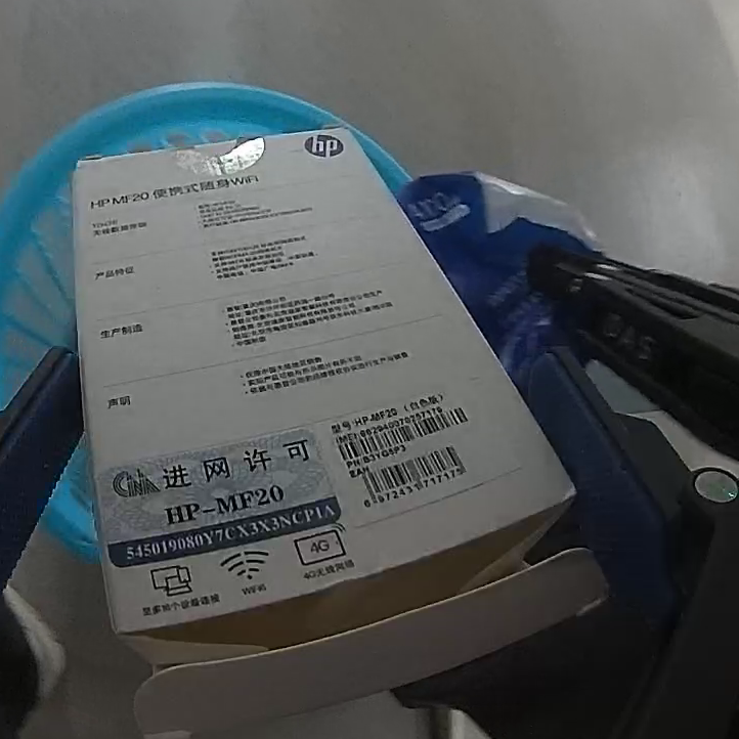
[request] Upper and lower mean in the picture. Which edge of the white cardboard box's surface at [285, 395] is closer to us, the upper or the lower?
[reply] the lower edge
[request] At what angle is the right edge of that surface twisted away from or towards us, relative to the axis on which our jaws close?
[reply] 2 degrees away from us
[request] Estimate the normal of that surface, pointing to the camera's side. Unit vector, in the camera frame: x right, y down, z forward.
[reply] [0.13, -0.57, -0.81]
